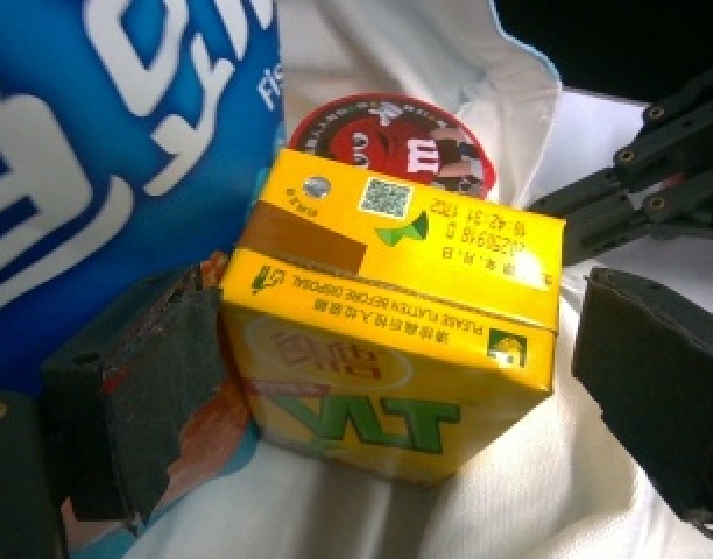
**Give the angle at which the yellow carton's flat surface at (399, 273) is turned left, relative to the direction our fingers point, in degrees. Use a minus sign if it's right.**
-4

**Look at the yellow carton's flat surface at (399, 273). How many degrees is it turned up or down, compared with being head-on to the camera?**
27° up

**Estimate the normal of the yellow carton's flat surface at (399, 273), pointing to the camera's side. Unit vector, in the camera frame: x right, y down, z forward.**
(0.06, -0.44, -0.89)

